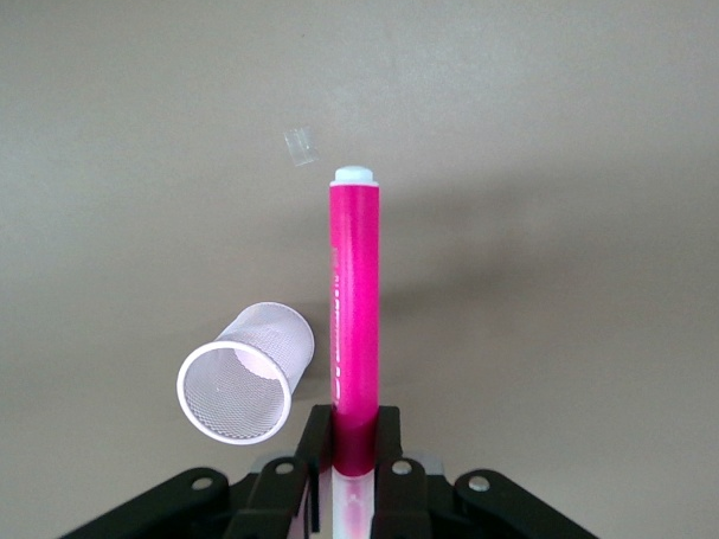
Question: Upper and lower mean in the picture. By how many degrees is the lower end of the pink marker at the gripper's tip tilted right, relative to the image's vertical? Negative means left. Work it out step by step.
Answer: Ends: lower (353, 475); upper (355, 166)
Result: 0

